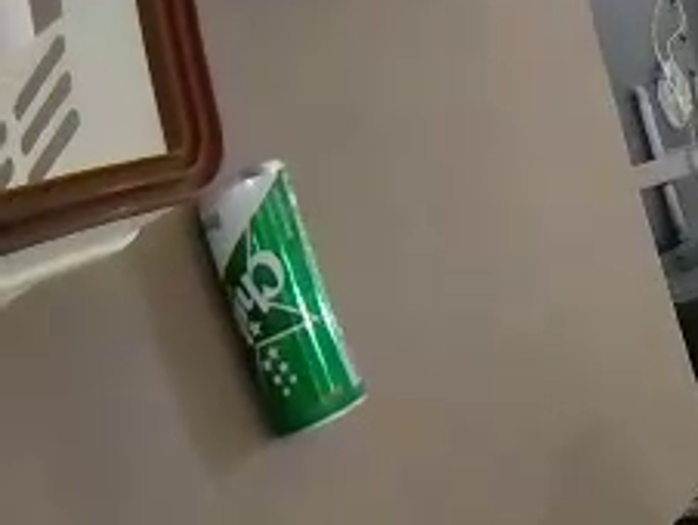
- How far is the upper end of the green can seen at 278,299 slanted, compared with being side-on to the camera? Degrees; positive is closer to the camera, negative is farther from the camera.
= 3
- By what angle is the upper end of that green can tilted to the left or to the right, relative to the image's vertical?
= 17° left.
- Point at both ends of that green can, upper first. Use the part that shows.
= 243,172 and 318,425
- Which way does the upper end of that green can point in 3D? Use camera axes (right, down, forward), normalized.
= x=-0.31, y=-0.95, z=-0.04
